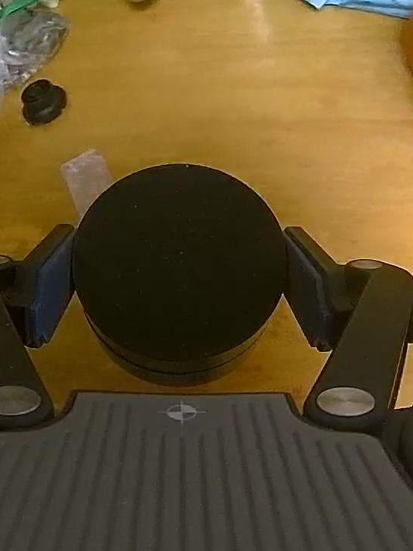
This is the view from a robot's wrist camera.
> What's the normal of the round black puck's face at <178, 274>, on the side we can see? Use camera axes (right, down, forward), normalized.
(0.01, -0.41, -0.91)
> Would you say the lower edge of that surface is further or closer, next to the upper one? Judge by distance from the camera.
closer
